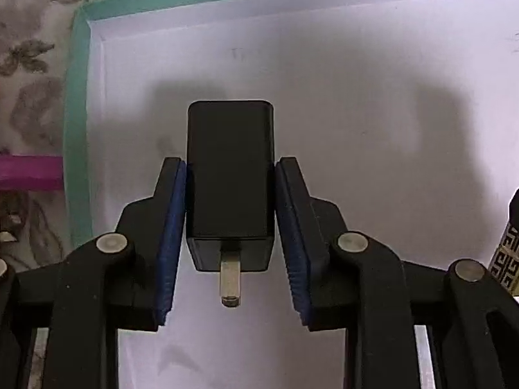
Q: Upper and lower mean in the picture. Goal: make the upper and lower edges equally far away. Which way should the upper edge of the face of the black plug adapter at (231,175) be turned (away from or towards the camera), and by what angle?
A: Turn it 23° towards the camera
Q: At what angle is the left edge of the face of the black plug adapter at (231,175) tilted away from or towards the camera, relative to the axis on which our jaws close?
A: 4° away from the camera
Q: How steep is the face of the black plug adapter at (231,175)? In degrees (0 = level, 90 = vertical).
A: 14°
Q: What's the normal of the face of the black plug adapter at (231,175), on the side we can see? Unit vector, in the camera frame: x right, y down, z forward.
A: [0.02, -0.35, -0.94]
